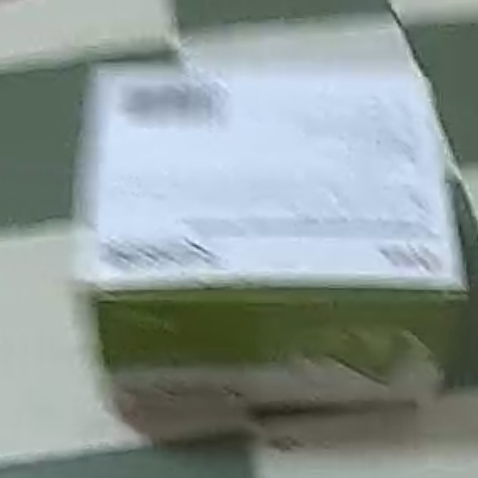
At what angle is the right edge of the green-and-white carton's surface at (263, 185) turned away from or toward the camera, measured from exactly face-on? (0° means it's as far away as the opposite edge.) 2° away
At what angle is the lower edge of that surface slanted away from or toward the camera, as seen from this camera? 39° toward
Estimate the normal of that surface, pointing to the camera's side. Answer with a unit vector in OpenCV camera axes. [0.01, -0.59, -0.81]
